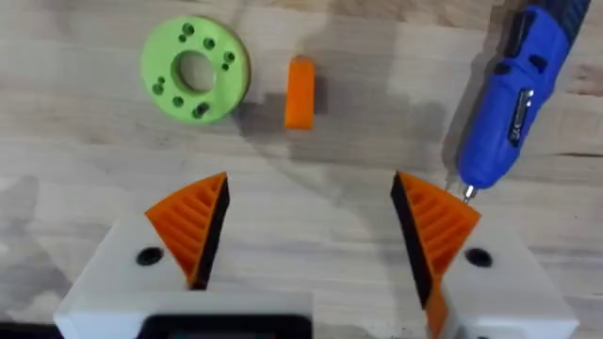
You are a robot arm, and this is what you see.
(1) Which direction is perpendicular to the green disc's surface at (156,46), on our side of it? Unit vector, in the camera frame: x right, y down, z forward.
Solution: [0.00, 0.38, -0.93]
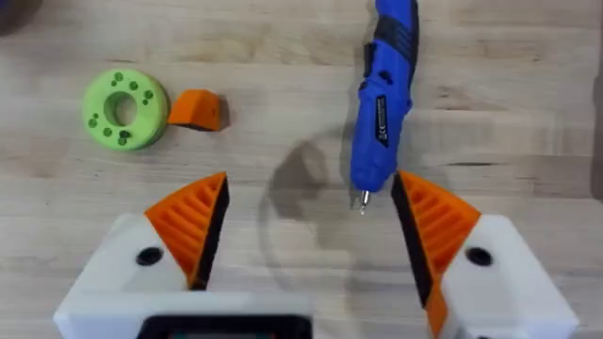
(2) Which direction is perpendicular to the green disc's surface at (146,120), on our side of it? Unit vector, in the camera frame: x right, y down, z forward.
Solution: [-0.06, 0.01, -1.00]
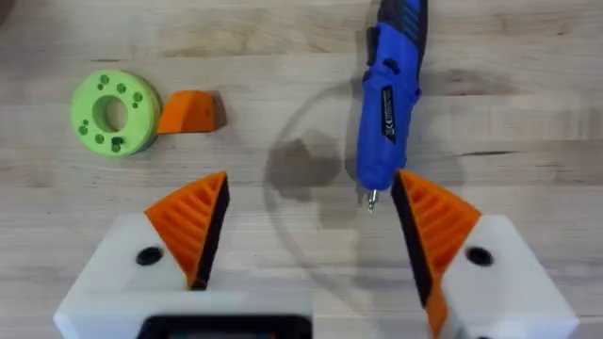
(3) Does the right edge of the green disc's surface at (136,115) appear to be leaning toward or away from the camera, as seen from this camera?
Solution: toward the camera
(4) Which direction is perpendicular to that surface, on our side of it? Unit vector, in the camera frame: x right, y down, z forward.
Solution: [-0.08, 0.12, -0.99]
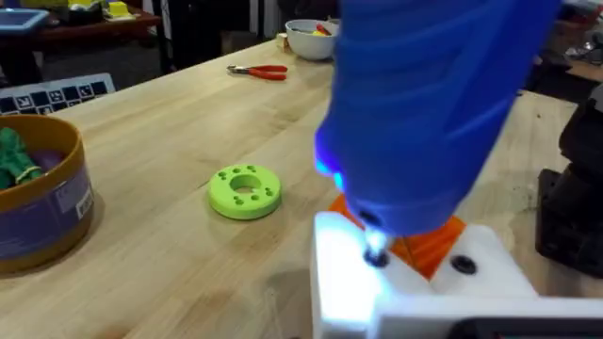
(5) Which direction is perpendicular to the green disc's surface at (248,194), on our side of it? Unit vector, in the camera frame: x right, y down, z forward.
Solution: [0.08, -0.80, -0.59]
